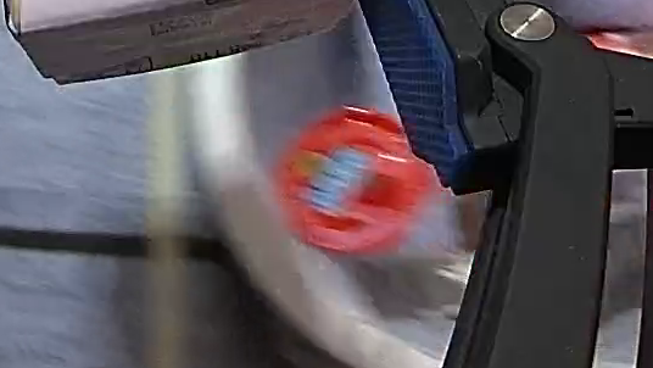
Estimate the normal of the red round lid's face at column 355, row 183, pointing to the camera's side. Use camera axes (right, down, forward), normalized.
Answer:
[-0.10, -0.18, -0.98]
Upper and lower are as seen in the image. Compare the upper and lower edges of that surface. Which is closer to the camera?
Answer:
Lower
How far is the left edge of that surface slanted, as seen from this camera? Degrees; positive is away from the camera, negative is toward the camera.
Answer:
4
